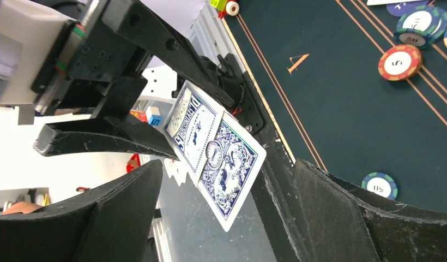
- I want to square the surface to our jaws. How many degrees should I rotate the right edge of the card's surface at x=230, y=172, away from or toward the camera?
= turn it away from the camera by 50°
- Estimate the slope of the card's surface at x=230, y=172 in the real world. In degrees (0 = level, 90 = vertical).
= 2°
